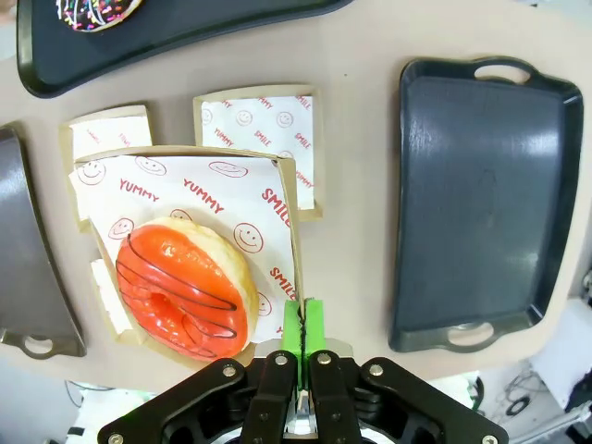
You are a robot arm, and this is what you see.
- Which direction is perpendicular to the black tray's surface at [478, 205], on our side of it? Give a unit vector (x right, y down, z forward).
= [0.02, 0.35, -0.94]
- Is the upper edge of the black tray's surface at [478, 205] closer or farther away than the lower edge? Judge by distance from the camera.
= closer
